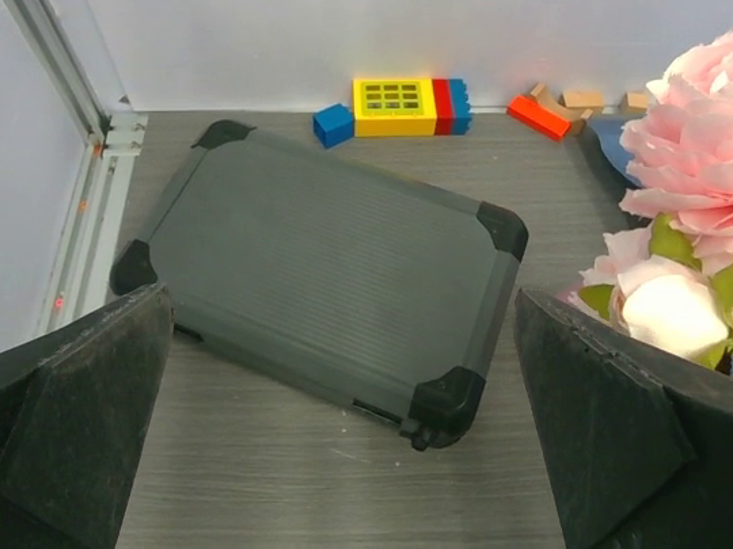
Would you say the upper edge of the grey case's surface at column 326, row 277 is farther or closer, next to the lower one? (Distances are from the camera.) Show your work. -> Normal (right, down, forward): [0.01, -0.43, -0.90]
Result: farther
